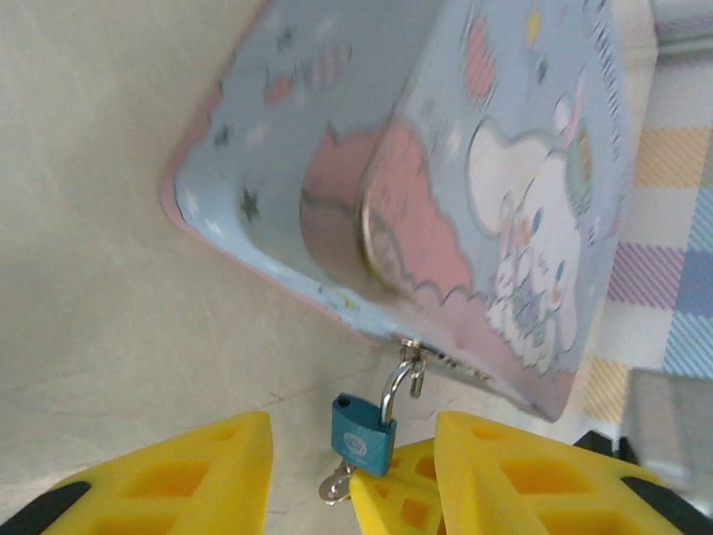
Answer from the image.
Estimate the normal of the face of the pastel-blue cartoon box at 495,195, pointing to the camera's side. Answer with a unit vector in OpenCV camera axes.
x=0.74, y=0.19, z=-0.64
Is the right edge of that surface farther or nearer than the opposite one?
farther
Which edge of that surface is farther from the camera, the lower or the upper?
lower
